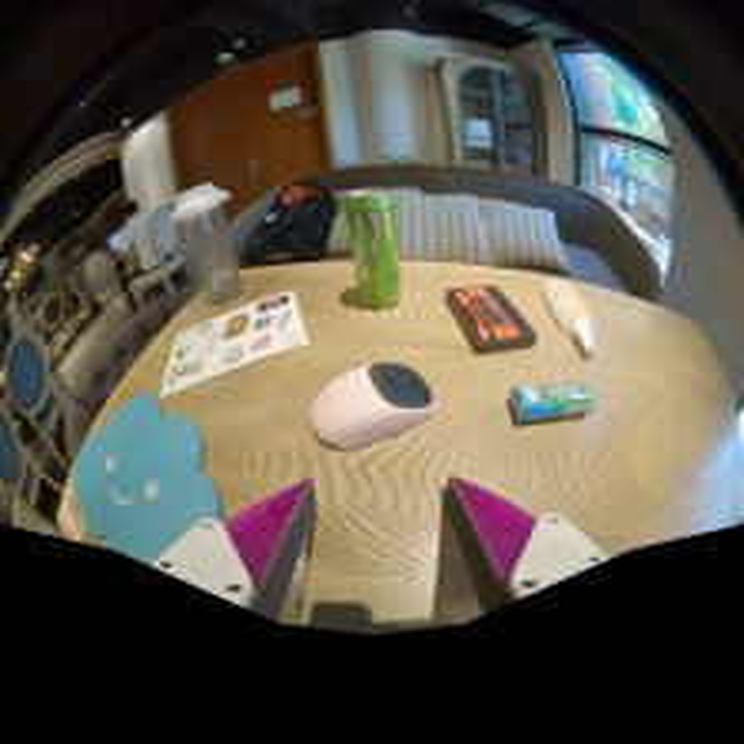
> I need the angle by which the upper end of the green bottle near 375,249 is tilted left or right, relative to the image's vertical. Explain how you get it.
Ends: upper 368,191; lower 381,307
Result: left by 6 degrees
